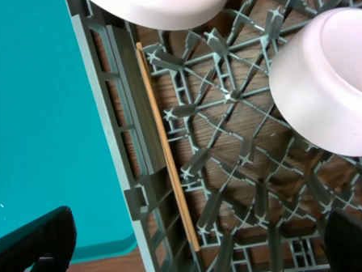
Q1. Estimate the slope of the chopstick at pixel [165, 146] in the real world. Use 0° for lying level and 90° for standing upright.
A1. 0 deg

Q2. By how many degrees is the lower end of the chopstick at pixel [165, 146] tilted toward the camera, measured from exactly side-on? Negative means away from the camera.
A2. -6

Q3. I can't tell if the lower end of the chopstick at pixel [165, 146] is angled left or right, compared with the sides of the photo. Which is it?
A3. right

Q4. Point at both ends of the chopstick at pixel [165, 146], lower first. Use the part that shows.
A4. [195, 252] and [136, 42]

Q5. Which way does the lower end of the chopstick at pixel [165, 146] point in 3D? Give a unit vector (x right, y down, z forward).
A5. x=0.27, y=0.96, z=0.06

